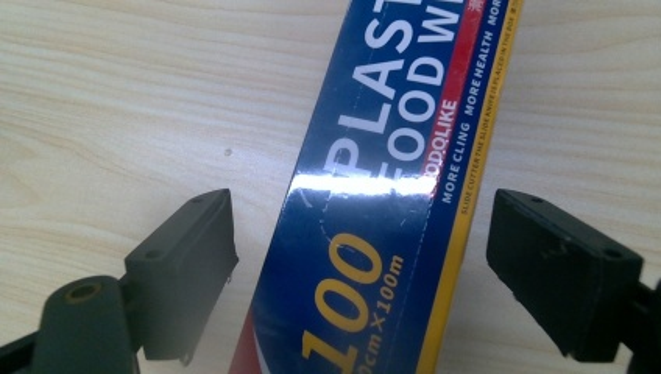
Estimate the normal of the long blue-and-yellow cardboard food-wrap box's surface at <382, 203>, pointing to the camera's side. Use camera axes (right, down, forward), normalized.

[-0.14, -0.16, -0.98]

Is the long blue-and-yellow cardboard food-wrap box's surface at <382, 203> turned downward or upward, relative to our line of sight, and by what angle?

6° upward

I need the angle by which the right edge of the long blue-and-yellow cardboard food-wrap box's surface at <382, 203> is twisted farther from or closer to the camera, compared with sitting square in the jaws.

8° closer to the camera

